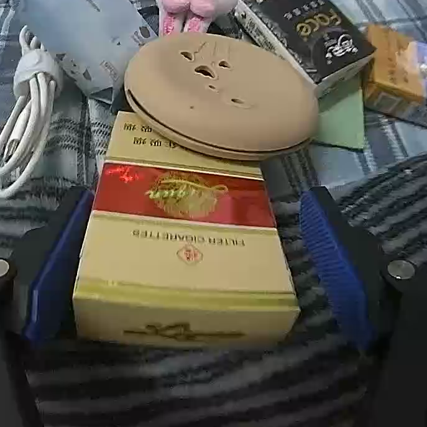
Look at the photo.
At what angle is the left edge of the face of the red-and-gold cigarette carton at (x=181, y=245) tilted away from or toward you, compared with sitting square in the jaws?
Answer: Toward me by 6 degrees.
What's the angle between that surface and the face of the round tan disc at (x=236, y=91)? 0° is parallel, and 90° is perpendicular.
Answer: 13 degrees.
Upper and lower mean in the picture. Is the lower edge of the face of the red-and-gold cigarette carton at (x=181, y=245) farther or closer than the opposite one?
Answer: Closer.
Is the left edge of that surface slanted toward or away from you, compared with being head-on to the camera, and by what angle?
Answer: Toward me by 7 degrees.
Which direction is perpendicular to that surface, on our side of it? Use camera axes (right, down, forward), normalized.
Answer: (0.15, -0.69, -0.71)
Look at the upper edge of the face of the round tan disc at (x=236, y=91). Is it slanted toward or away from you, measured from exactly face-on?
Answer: Away from me.
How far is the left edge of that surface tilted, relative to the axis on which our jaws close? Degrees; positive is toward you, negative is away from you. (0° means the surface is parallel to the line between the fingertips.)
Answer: 11
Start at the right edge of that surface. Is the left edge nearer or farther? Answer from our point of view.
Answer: Nearer.
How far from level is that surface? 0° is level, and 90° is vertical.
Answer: 14 degrees.
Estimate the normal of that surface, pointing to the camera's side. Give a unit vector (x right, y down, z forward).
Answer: (0.23, -0.51, -0.82)
